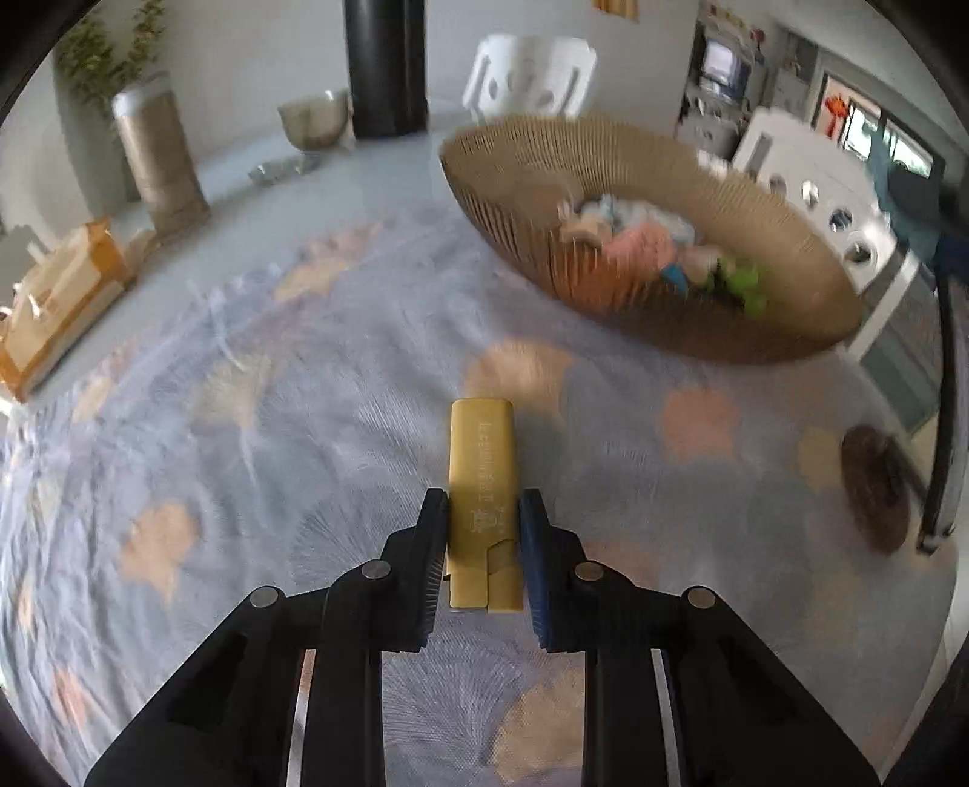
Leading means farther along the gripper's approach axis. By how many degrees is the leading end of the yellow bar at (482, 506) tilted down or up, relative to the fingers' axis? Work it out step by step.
Ends: upper (481, 399); lower (483, 612)
Axis, lower to upper (right, down, forward): [-0.02, -0.84, 0.54]
Fingers: [-0.02, -0.24, 0.97]
Result: 44 degrees up
